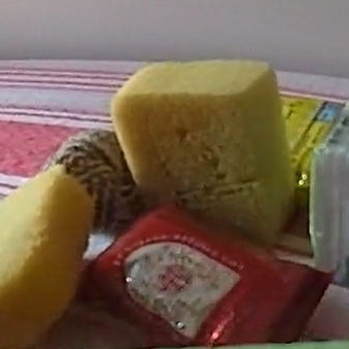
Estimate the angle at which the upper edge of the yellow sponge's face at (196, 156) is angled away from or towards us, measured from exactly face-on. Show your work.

Normal (right, down, forward): x=-0.42, y=0.57, z=-0.70
Result: 37° towards us

